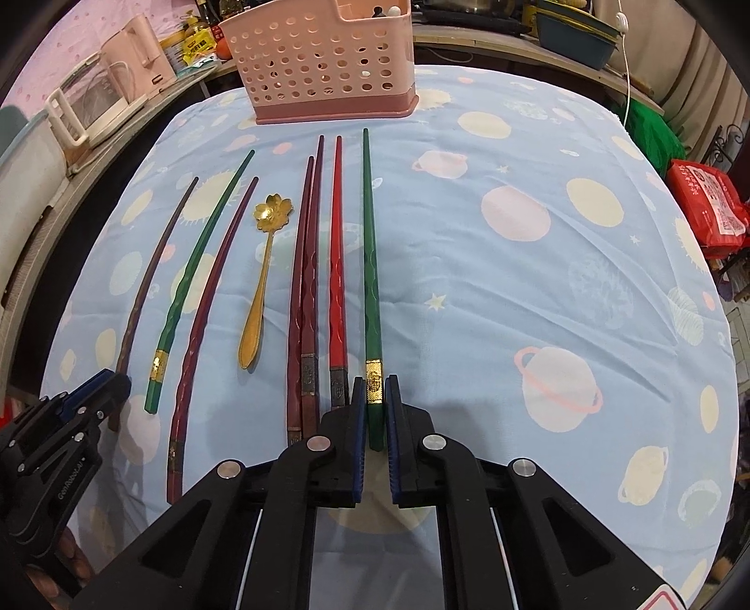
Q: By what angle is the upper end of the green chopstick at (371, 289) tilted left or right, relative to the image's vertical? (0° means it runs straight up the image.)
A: Left by 2 degrees.
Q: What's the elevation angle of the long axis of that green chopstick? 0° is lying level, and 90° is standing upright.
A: 1 degree.
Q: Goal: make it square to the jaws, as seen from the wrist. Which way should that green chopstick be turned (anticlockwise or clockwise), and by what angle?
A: Turn it clockwise by 3 degrees.
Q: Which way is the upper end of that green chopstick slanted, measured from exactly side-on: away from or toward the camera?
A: Away from the camera.
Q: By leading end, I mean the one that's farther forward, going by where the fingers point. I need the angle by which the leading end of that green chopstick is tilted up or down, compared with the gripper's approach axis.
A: Up by 48 degrees.
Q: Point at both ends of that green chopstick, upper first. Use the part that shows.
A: (365, 128) and (377, 451)
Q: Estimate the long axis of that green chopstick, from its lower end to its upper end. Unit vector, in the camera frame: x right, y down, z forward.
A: x=-0.04, y=-0.87, z=0.48
